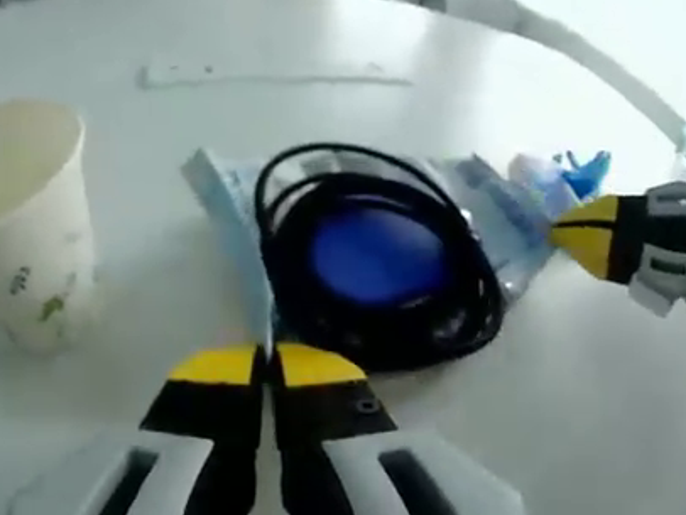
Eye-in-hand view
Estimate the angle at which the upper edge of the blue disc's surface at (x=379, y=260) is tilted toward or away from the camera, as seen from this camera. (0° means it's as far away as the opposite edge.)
37° away from the camera
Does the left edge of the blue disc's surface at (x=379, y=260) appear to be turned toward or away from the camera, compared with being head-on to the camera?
toward the camera
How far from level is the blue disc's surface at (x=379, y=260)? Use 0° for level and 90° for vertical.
6°
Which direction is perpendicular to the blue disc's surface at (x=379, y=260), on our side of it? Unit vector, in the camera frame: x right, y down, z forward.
(0.18, -0.59, -0.79)
